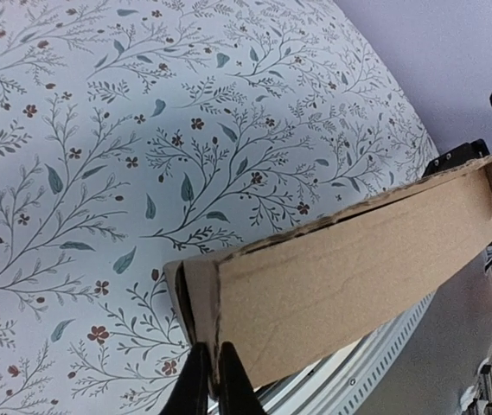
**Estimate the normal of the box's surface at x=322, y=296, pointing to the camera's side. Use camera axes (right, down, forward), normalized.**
(0.37, -0.15, -0.92)

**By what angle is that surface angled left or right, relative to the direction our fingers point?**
right by 18°

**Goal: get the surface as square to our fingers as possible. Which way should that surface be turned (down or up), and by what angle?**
turn it down by 34°

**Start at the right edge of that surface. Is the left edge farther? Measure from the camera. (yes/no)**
no

